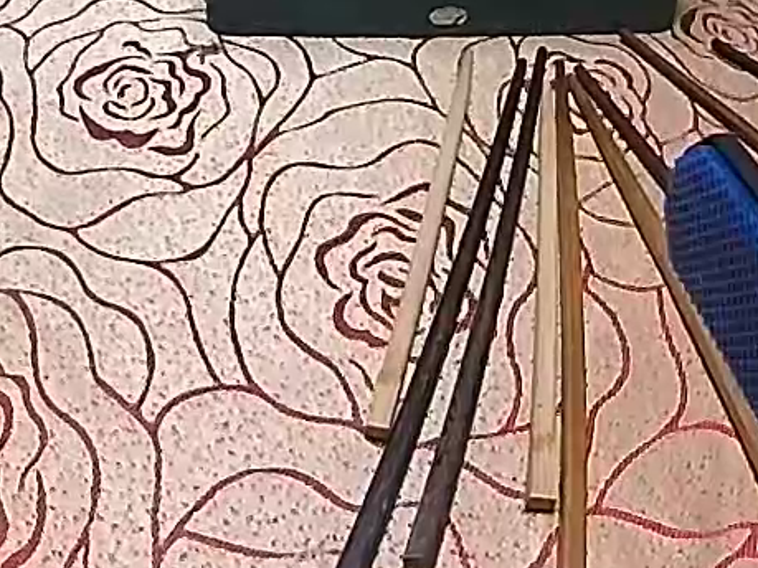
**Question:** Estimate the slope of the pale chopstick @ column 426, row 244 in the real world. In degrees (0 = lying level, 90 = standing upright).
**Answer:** 1 degree

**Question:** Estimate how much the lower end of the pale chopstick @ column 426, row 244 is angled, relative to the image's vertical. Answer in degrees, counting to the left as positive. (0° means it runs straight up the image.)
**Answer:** 14

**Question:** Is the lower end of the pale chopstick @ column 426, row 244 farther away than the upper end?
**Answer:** no

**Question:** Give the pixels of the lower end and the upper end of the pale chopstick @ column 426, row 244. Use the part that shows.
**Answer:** column 373, row 439 and column 472, row 46

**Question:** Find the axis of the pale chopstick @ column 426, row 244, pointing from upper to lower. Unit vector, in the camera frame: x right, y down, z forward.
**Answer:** (-0.20, 0.70, -0.69)

